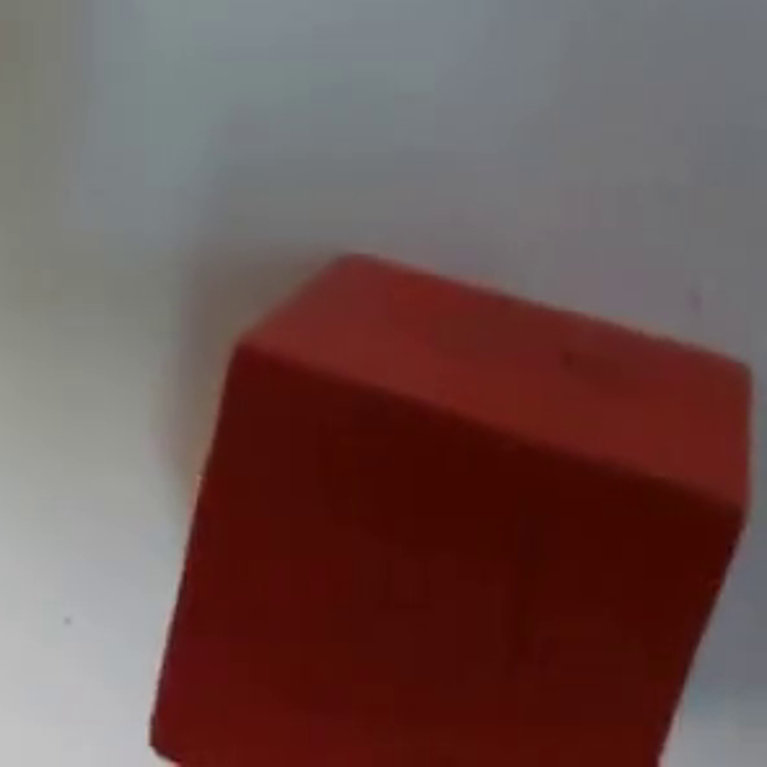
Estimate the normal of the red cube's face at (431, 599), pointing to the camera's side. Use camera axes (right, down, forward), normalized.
x=-0.20, y=0.20, z=-0.96
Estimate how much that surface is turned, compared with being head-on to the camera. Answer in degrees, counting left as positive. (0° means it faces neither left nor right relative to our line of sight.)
11
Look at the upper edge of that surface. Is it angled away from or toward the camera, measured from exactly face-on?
Toward
